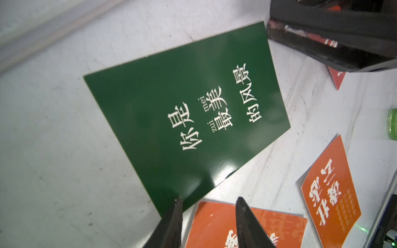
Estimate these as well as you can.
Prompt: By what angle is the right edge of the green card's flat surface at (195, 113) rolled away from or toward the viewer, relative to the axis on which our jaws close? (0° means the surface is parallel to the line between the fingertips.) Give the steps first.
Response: Normal (right, down, forward): [0.38, 0.04, -0.93]
Line between the fingertips: [1.00, 0.00, -0.05]
Result: 25° away.

